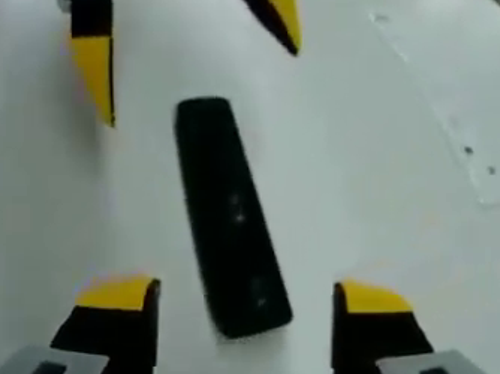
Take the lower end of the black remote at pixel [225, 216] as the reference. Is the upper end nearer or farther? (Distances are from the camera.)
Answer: Farther
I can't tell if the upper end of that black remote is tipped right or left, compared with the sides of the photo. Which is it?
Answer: Left
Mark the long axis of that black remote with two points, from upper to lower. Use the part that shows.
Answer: [197, 97] and [256, 333]
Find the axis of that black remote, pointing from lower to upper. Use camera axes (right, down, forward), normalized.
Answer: [-0.26, -0.88, 0.41]
